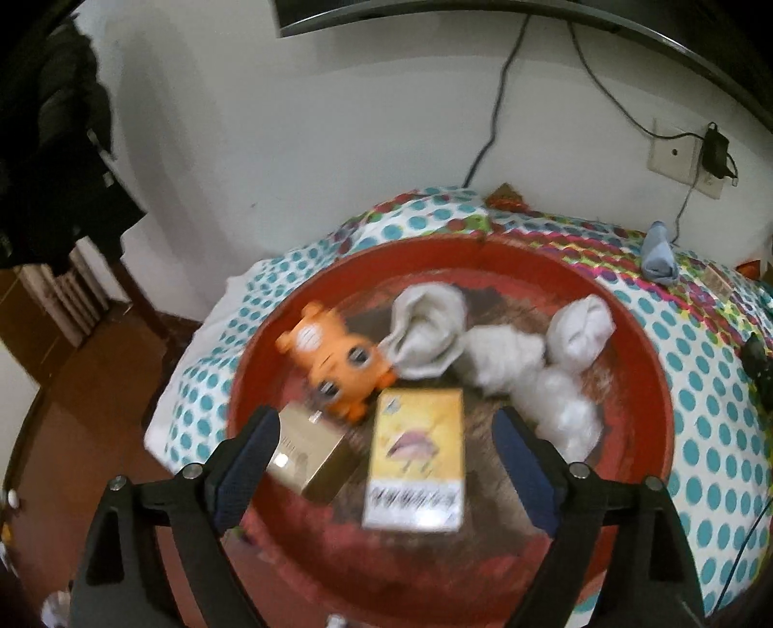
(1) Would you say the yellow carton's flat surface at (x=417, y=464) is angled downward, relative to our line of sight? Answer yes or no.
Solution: no
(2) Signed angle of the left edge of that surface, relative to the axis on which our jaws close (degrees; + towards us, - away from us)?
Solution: -8
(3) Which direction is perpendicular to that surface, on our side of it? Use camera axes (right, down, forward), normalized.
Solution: (-0.12, -0.72, -0.69)
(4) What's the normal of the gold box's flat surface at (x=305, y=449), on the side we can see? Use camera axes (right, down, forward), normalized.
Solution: (-0.11, -0.71, -0.70)
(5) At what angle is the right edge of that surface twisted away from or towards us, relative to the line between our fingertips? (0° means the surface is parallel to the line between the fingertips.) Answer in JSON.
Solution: {"direction": "towards", "degrees": 7}
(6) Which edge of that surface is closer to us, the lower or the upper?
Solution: lower
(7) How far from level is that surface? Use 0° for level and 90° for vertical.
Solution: 1 degree
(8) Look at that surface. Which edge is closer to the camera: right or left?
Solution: right
